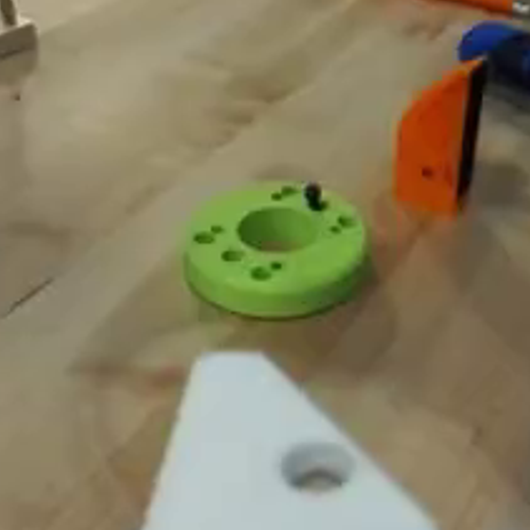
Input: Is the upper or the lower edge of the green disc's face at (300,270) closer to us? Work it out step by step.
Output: Normal (right, down, forward): x=-0.03, y=-0.78, z=-0.63
Result: lower
